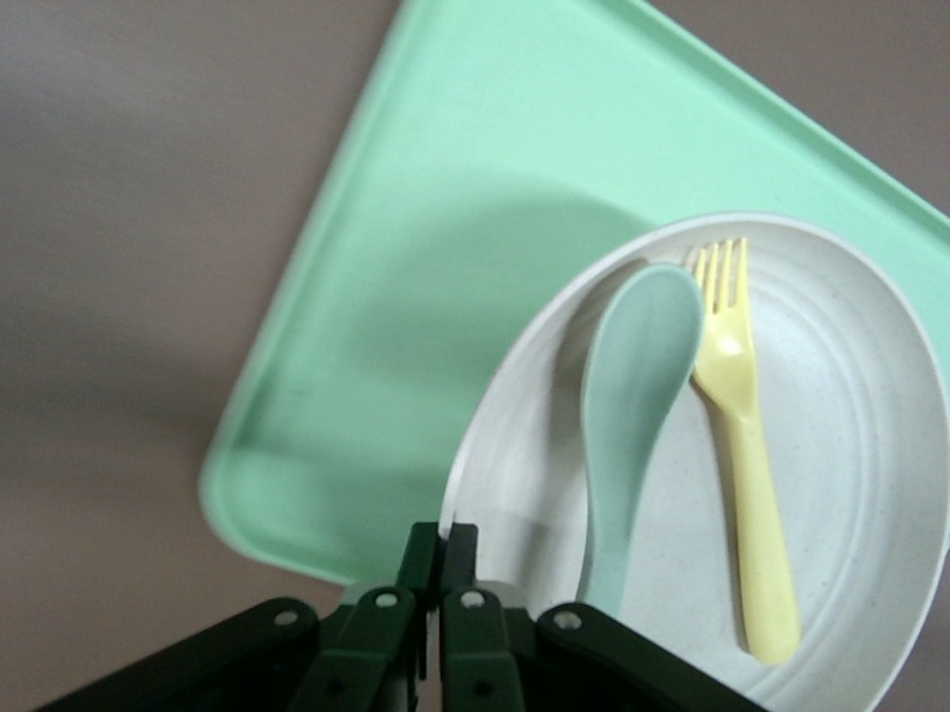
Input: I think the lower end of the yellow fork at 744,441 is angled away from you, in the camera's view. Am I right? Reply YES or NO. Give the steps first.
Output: Ends: lower 779,664; upper 711,244
Axis, upper to lower (right, down, forward): (0.23, 0.96, 0.14)
Result: YES
